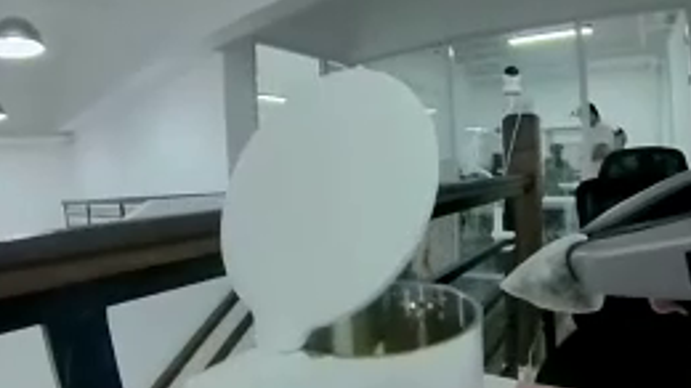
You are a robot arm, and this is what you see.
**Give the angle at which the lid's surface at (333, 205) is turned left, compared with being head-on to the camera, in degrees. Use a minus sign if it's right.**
39

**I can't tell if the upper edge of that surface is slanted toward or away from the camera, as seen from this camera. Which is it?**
away from the camera

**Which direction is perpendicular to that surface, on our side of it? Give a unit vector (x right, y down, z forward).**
[-0.58, -0.34, -0.74]

